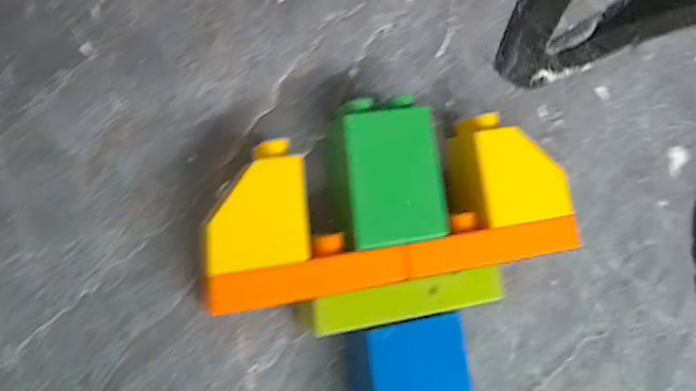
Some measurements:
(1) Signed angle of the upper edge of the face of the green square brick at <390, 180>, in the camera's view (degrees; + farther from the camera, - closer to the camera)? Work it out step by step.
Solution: Normal (right, down, forward): (0.24, -0.04, -0.97)
Result: 4
